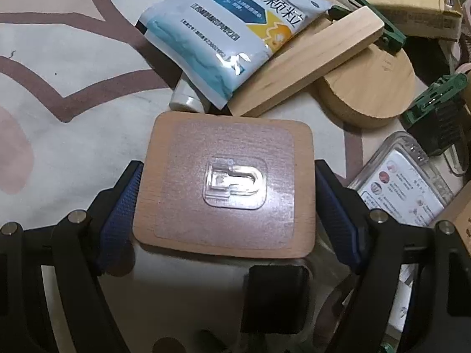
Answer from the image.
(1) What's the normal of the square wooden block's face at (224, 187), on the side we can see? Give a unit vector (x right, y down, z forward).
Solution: x=0.01, y=-0.21, z=-0.98
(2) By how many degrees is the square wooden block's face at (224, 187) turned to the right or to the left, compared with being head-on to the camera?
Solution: 2° left
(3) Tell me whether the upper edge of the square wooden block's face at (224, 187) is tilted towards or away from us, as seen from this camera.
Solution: away
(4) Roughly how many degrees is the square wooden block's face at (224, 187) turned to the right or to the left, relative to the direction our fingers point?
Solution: 4° left
